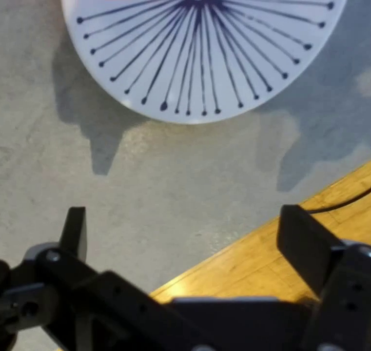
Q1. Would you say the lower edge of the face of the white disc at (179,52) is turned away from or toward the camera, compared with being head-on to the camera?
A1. away

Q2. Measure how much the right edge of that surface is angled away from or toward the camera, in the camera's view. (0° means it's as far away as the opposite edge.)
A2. away by 3 deg

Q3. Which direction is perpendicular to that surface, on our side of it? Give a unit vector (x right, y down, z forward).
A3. x=0.07, y=0.49, z=-0.87

